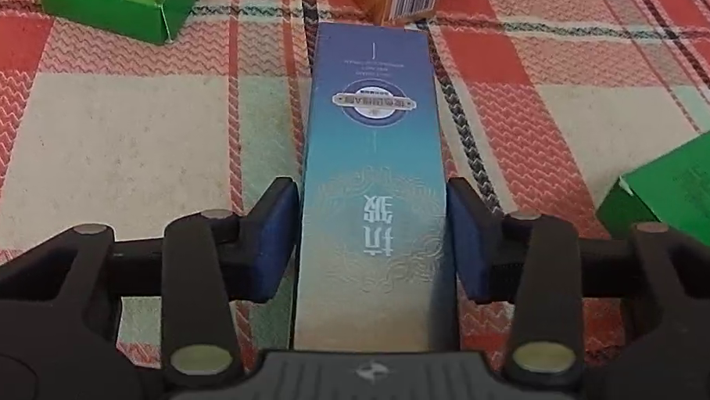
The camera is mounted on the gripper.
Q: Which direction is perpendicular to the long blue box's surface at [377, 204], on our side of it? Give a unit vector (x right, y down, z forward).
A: x=0.08, y=-0.57, z=-0.82
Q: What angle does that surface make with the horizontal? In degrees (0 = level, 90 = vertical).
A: 4°
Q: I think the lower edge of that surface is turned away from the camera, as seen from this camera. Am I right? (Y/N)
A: N
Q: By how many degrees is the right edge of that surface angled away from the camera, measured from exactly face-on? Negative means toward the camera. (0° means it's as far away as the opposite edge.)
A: 7
